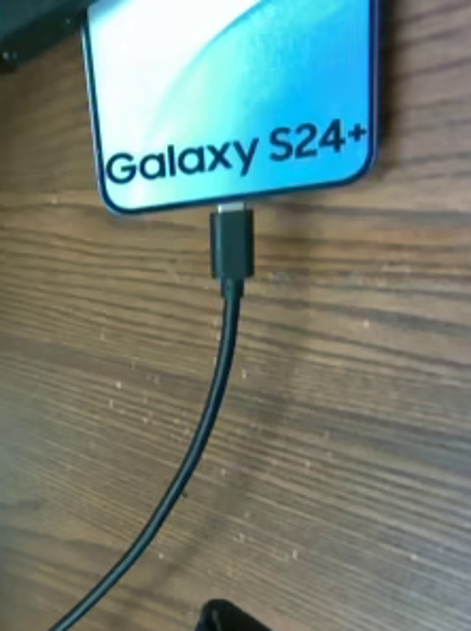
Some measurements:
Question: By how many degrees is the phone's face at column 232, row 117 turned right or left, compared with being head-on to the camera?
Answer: right by 2°

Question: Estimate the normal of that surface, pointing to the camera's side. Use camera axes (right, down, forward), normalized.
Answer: (0.05, 0.27, -0.96)

